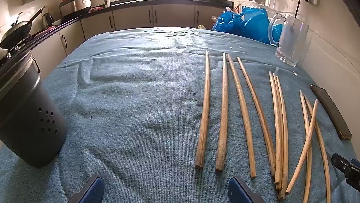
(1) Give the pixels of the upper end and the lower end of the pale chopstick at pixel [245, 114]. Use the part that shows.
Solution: [227, 54] and [252, 177]
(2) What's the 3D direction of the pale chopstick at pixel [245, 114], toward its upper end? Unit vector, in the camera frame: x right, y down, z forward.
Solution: [0.14, -0.66, 0.74]
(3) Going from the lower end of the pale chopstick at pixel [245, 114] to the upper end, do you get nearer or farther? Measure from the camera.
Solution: farther
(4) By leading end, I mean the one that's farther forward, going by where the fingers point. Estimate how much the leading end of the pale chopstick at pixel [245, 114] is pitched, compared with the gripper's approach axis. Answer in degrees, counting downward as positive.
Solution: -40
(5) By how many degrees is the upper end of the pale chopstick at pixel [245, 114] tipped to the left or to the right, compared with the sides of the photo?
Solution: left by 11 degrees
